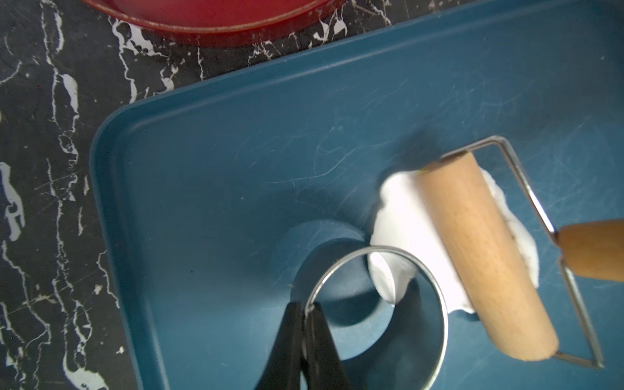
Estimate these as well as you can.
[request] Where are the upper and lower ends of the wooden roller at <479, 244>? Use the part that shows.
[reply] <439, 160> and <534, 360>
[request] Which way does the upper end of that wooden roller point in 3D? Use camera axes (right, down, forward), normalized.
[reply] [-0.44, -0.90, -0.01]
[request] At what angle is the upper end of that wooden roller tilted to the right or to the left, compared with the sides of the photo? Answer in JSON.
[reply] {"direction": "left", "degrees": 25}
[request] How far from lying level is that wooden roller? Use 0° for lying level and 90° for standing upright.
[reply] 1°.
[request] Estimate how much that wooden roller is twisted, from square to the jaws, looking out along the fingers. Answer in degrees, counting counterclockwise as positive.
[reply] 29
